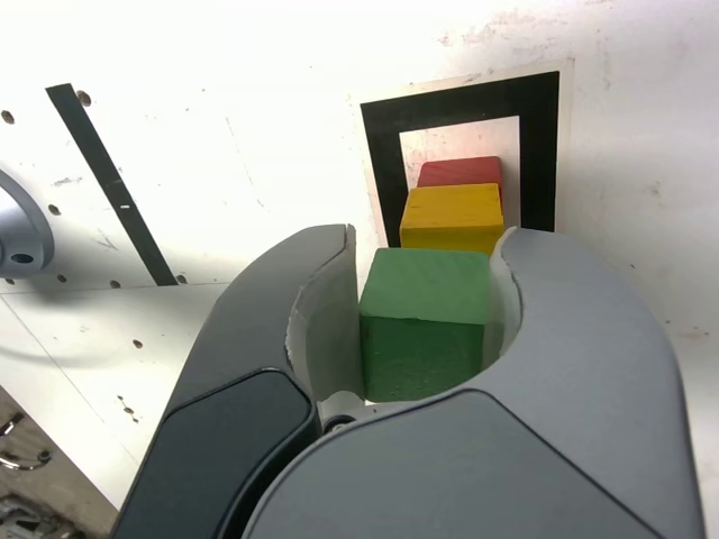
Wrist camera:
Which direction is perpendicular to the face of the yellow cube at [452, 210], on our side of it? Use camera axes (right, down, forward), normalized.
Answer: (-0.15, -0.82, -0.56)
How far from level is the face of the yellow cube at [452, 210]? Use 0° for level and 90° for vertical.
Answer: 89 deg.
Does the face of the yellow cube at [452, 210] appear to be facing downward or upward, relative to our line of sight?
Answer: Up.
